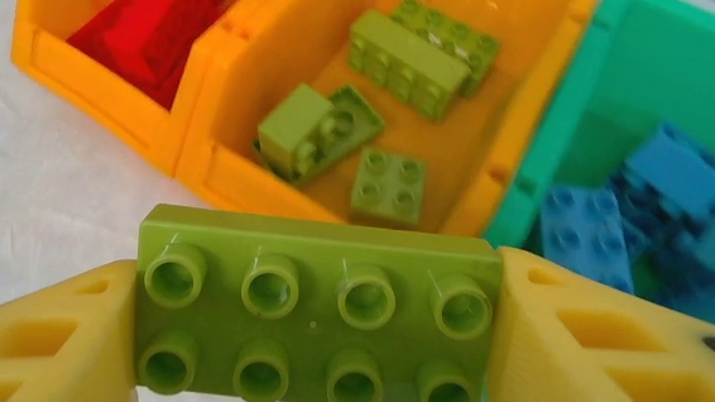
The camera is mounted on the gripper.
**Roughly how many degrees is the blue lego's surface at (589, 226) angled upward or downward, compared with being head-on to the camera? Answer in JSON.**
{"direction": "up", "degrees": 24}

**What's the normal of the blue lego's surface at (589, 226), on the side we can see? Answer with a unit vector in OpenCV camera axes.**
x=0.07, y=-0.39, z=-0.92

